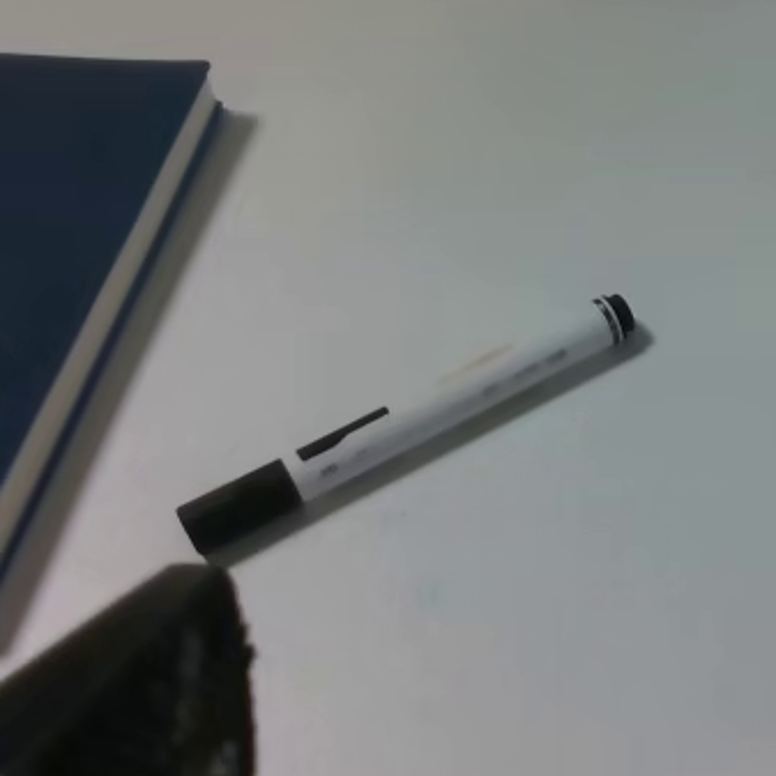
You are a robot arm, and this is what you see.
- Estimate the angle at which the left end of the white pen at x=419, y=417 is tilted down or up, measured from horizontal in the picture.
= 27 degrees down
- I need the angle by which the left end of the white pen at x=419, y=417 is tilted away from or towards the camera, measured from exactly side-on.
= 6 degrees towards the camera
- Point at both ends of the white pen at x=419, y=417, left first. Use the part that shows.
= x=187, y=535 and x=630, y=310
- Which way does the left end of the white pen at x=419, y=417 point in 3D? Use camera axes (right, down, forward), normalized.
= (-0.89, 0.45, -0.09)
